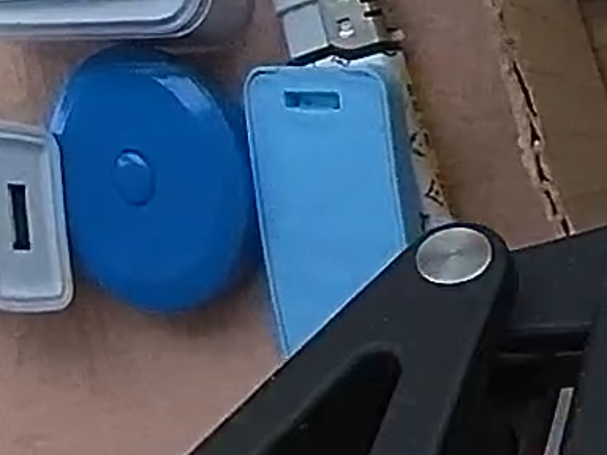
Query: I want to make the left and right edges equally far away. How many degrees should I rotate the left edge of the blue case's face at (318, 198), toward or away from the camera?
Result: turn it toward the camera by 41°
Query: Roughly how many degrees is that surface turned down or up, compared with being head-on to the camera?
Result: down by 9°
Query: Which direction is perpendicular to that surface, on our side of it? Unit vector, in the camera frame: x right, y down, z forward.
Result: [-0.66, 0.14, -0.74]
